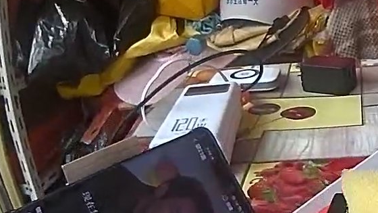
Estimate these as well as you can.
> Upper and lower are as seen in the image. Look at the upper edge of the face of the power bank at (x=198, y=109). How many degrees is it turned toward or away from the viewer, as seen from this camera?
70 deg away
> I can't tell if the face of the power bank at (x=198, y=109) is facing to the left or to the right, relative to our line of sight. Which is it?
left
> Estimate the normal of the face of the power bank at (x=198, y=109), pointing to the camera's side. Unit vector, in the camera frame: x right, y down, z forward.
(-0.19, -0.93, -0.33)
